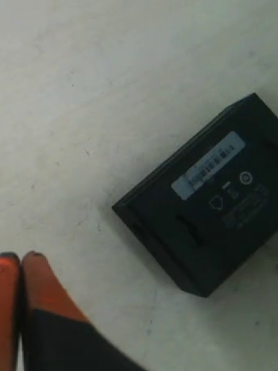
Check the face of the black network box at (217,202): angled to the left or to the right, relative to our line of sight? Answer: to the right
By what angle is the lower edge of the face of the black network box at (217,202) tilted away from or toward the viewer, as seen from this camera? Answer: 5° toward the viewer
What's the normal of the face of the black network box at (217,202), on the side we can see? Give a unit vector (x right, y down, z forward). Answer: x=0.35, y=-0.12, z=-0.93
